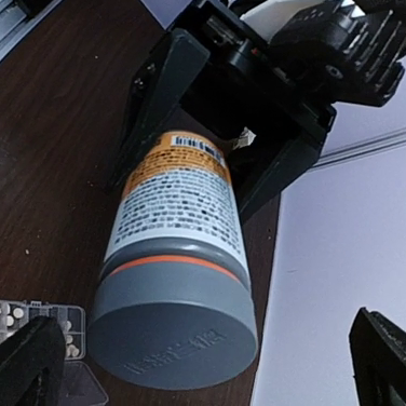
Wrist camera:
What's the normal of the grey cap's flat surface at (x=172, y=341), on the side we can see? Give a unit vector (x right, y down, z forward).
x=0.02, y=0.52, z=-0.85
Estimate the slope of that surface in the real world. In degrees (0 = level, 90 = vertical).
65°.
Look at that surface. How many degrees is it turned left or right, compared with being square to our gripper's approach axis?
1° right.
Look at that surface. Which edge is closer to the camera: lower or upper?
The upper edge.
